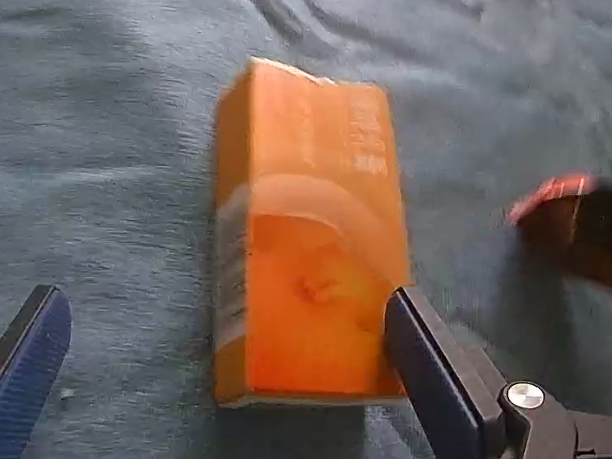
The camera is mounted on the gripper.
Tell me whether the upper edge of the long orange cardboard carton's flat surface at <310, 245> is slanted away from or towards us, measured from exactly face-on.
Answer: away
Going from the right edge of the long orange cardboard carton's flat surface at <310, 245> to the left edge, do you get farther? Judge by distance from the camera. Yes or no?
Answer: no
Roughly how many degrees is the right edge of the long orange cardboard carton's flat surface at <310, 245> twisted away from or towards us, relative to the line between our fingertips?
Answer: away by 12 deg
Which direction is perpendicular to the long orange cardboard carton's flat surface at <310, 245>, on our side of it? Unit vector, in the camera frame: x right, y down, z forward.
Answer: (0.35, -0.41, -0.84)
